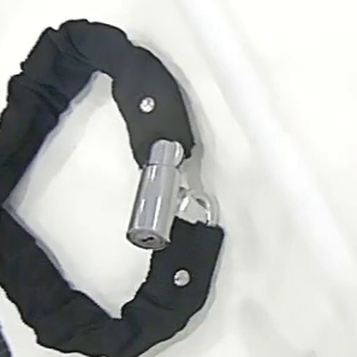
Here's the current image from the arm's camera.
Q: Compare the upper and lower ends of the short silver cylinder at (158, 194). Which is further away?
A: upper
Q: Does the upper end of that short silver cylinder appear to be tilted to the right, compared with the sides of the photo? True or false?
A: true
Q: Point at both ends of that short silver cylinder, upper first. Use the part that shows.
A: (170, 140) and (145, 248)
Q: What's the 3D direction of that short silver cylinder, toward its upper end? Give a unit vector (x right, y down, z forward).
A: [0.17, -0.81, 0.57]
